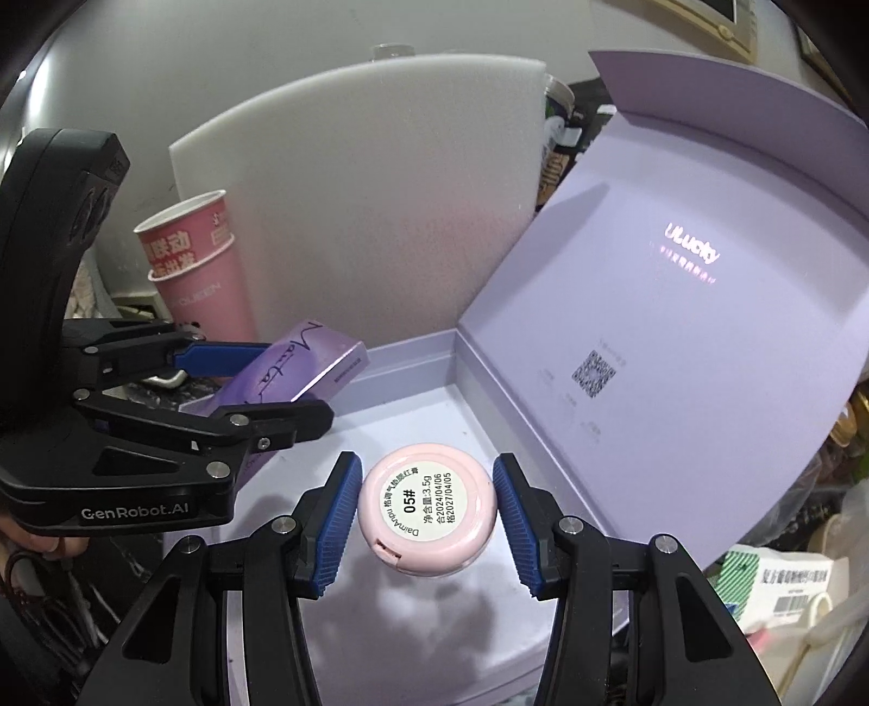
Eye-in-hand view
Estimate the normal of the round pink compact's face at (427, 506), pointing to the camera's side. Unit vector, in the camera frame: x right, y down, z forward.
x=-0.06, y=-0.75, z=-0.66
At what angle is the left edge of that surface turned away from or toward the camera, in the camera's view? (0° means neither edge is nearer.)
5° away
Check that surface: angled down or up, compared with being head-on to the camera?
Up
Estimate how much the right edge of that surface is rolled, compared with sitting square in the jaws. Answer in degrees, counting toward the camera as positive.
4
